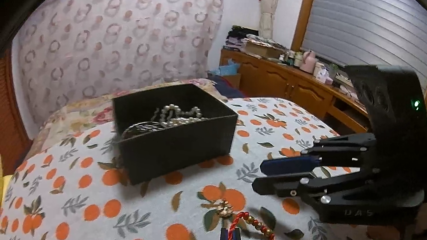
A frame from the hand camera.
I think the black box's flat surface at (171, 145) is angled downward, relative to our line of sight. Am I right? yes
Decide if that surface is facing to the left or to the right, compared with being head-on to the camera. to the right
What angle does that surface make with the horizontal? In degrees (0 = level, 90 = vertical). 89 deg
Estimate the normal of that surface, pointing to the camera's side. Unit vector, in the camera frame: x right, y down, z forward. x=0.50, y=0.47, z=-0.73
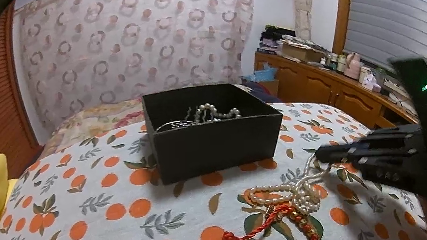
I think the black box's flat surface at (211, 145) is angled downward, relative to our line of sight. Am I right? yes
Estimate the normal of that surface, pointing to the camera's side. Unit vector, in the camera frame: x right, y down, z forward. x=0.37, y=0.40, z=-0.83
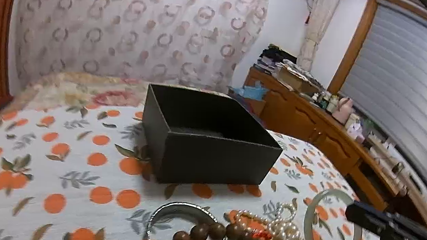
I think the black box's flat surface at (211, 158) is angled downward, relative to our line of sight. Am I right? yes
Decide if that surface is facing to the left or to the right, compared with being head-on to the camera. to the right
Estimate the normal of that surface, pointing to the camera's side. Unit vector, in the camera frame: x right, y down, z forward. x=0.33, y=0.50, z=-0.80
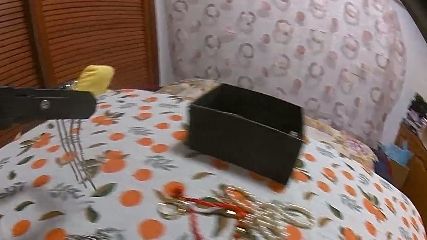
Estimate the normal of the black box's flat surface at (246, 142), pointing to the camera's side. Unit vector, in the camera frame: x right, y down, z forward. x=-0.35, y=0.36, z=-0.87
